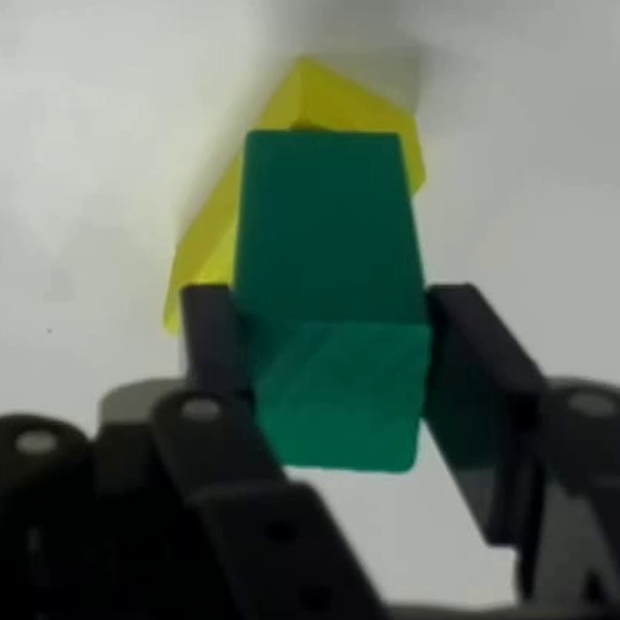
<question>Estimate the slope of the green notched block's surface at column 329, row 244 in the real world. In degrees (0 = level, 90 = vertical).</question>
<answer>88 deg</answer>
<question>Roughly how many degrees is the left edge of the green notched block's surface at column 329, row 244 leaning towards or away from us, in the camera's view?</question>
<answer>4 deg towards</answer>
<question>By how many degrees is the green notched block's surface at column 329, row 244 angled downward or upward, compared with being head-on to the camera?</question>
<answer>55 deg up</answer>
